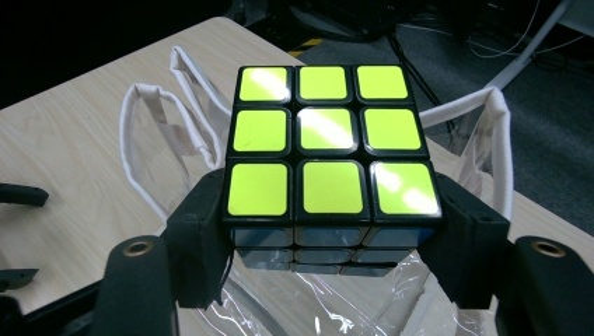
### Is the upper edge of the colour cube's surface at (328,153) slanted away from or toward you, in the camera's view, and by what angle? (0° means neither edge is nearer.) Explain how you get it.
Normal (right, down, forward): [0.00, -0.47, -0.88]
Result: Away from me by 31°

